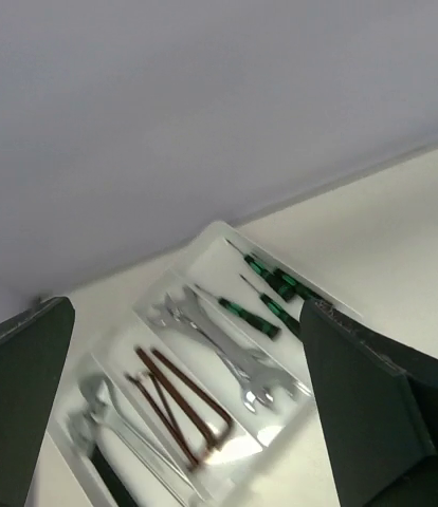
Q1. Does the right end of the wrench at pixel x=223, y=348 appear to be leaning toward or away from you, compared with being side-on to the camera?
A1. toward

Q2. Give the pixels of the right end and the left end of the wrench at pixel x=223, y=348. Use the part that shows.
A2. x=287, y=406 and x=164, y=292

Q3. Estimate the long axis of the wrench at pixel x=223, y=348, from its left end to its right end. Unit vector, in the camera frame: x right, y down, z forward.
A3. [0.66, 0.49, -0.57]

